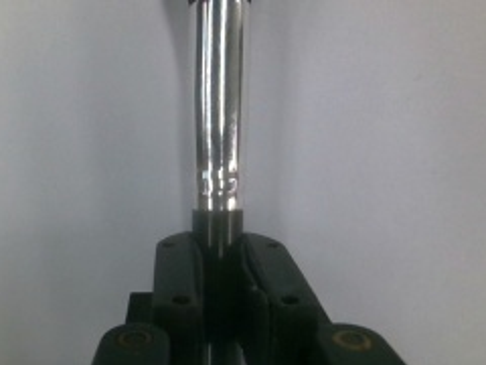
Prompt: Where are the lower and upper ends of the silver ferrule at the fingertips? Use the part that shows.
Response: [217, 210] and [223, 0]

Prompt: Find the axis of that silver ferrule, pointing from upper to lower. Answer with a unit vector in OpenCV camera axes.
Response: x=-0.03, y=1.00, z=0.02

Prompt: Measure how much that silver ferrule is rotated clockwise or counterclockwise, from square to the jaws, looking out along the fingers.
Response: Clockwise by 1 deg.

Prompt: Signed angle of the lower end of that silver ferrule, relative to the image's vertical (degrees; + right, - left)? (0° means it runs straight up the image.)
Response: -2

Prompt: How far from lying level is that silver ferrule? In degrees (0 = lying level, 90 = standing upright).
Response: 8 deg.

